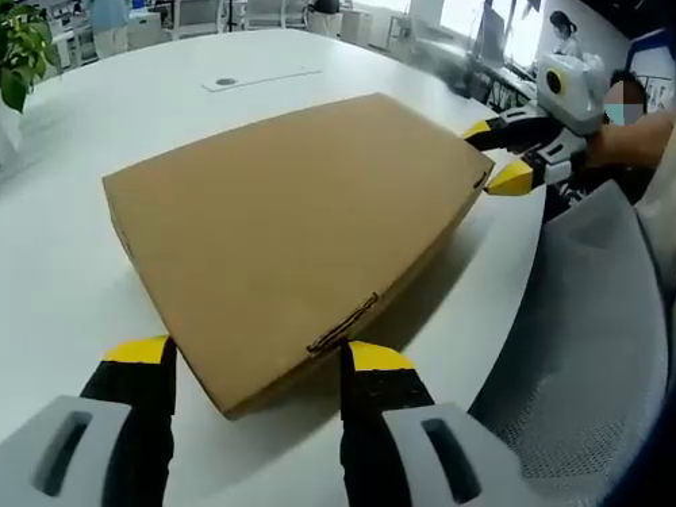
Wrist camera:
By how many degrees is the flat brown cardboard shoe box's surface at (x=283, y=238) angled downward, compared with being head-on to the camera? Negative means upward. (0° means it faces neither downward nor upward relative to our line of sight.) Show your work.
Normal (right, down, forward): x=0.24, y=-0.58, z=-0.78
Result: -38

